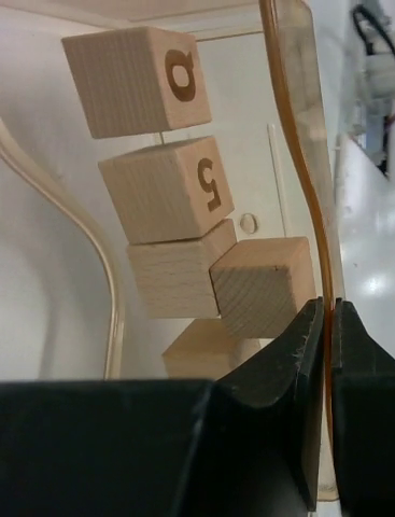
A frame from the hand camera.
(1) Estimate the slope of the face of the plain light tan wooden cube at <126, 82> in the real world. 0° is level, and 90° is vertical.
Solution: 66°
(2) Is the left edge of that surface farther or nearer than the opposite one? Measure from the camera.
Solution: farther
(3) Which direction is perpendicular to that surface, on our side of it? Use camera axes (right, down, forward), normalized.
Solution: x=-0.28, y=0.40, z=-0.87
